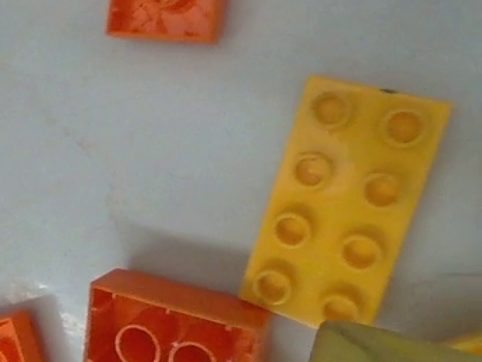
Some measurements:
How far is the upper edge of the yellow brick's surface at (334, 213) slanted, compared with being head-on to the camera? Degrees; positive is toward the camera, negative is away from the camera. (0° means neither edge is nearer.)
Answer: 8
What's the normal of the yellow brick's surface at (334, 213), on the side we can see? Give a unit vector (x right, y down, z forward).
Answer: x=-0.21, y=0.09, z=-0.97
